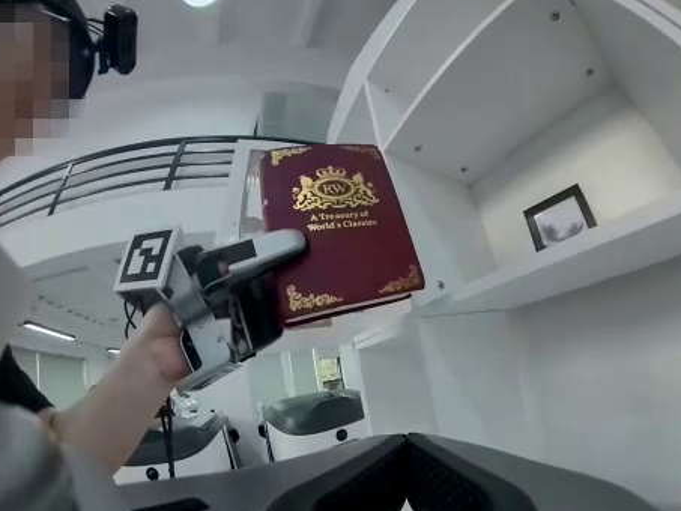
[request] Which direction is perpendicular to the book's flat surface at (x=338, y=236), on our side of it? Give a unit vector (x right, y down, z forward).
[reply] [0.02, -0.42, -0.91]
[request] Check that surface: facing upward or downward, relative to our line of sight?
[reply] Upward.
